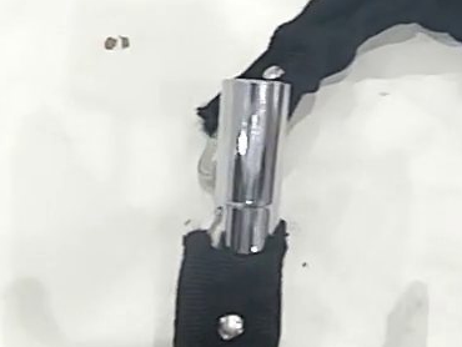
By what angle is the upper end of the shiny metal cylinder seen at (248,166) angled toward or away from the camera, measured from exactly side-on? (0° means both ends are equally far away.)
0°
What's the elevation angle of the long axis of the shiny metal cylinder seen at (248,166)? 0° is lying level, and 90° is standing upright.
21°
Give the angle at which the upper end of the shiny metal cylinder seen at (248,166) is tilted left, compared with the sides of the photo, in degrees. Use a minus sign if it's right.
-4
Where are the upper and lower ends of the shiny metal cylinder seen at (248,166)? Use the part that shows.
(255,78) and (242,253)
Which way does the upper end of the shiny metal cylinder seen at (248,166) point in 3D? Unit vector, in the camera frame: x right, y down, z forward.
(0.07, -1.00, -0.02)
